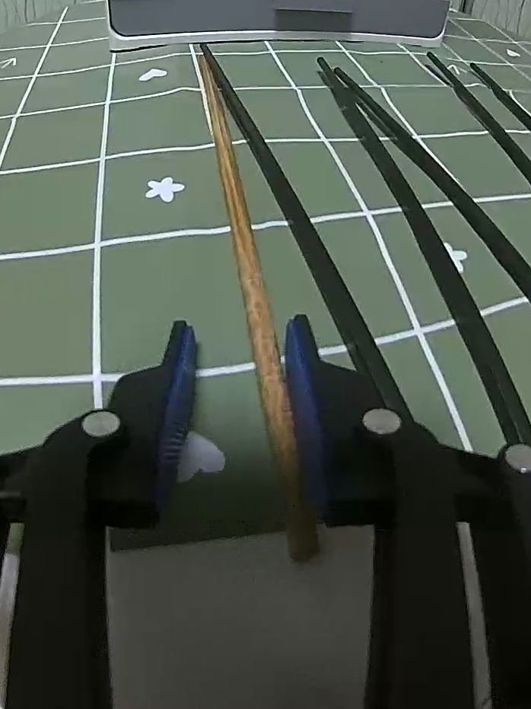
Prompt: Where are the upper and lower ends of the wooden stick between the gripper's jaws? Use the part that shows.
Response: 206,60 and 308,559

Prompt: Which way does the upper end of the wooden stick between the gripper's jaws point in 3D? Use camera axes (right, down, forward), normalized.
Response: x=-0.18, y=-0.87, z=0.47

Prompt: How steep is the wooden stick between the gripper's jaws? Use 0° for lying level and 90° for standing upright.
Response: 1 deg.

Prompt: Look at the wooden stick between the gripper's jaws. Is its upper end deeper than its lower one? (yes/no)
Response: Yes.

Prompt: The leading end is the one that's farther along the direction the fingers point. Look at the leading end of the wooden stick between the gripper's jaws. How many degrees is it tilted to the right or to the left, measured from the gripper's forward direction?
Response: To the left by 9 deg.

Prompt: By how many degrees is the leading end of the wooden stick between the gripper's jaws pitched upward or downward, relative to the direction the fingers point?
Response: Upward by 30 deg.

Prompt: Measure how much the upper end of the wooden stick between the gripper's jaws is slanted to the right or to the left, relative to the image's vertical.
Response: To the left by 12 deg.

